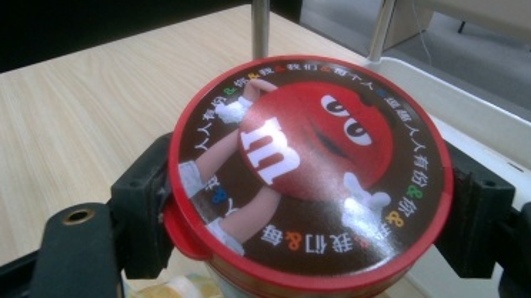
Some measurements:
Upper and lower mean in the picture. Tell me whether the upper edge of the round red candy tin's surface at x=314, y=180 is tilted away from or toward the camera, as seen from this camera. away
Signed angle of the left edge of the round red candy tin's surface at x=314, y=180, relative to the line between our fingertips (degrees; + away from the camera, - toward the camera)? -1
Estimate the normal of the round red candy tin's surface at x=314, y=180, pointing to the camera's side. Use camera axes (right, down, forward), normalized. [0.02, -0.54, -0.84]
